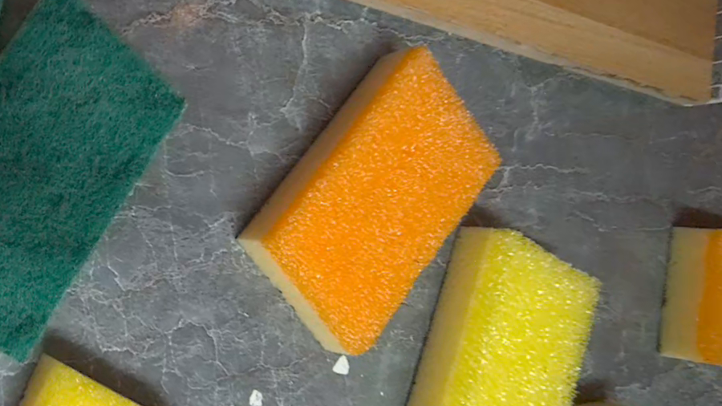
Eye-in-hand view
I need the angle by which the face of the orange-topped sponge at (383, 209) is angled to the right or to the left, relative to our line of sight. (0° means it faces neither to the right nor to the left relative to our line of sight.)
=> 49° to the right.
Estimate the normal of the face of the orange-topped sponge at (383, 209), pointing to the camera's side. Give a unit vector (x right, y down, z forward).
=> [0.74, 0.00, -0.67]
